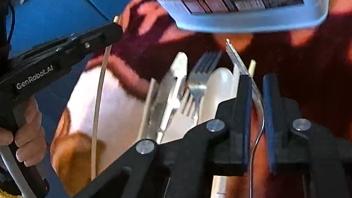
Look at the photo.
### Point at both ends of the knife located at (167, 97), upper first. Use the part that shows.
(185, 53) and (150, 141)

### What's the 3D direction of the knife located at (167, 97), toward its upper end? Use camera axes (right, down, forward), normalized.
[0.37, -0.92, 0.11]

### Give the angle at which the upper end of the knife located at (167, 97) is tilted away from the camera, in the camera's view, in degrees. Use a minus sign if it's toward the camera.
6

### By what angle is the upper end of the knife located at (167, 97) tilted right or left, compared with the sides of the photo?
Right by 21 degrees

